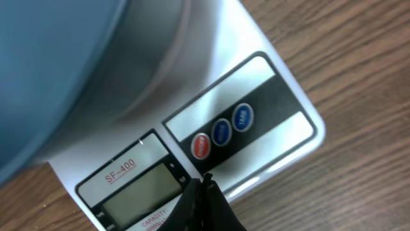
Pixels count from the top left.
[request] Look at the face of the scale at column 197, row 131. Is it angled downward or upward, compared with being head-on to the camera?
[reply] Down
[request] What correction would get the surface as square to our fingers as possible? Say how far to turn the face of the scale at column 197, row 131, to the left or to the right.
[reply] Turn it 6 degrees right
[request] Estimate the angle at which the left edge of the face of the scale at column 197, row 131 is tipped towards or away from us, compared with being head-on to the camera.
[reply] 8 degrees away
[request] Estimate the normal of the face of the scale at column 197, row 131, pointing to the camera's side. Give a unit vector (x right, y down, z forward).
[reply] x=-0.10, y=0.13, z=-0.99
